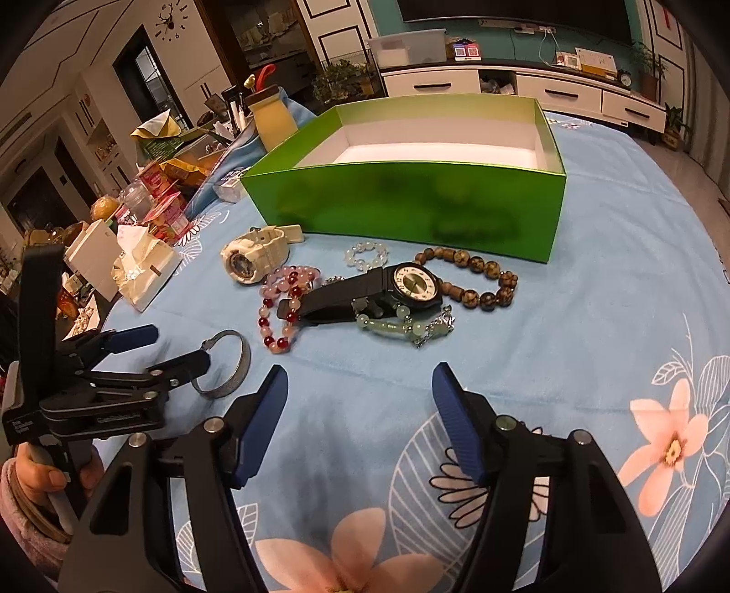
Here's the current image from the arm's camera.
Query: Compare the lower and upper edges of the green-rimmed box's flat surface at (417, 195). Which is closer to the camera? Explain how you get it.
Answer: Normal (right, down, forward): [-0.40, 0.78, -0.48]
Result: Upper.
